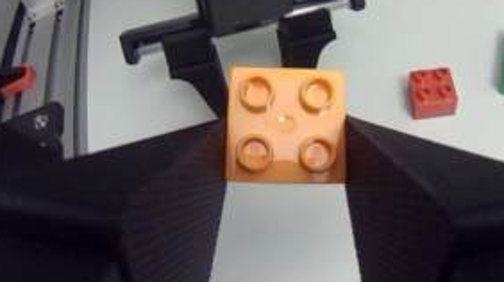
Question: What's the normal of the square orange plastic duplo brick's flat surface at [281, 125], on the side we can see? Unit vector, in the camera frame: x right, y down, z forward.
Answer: [-0.07, -0.06, -1.00]

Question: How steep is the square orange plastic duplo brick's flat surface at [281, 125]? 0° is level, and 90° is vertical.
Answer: 30°

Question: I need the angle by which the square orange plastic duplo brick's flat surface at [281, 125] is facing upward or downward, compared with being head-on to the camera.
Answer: upward by 6°

